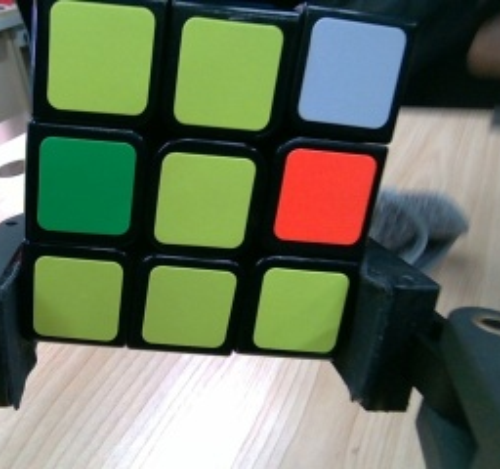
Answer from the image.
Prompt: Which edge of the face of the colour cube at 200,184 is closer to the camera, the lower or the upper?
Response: the upper edge

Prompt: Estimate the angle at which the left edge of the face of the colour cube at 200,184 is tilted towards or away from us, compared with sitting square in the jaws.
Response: away from us by 2 degrees

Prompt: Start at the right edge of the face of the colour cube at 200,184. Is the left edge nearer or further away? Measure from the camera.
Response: nearer

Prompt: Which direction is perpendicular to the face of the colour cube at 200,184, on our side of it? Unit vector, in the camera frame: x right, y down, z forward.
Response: [0.24, 0.27, -0.93]

